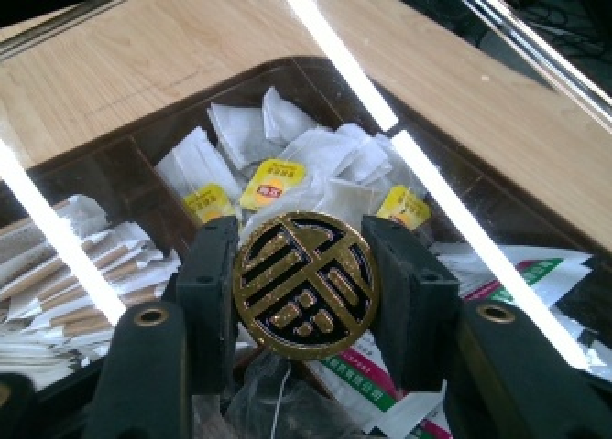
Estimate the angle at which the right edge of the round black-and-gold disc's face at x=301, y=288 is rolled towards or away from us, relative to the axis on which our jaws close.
2 degrees towards us.

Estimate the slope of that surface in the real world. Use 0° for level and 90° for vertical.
12 degrees.

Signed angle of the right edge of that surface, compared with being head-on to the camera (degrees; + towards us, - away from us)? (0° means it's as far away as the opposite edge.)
-3

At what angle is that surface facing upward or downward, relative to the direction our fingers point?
40 degrees upward.

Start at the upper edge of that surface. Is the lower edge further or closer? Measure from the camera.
Closer.

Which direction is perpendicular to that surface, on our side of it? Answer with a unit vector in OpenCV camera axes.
x=0.06, y=-0.37, z=-0.93

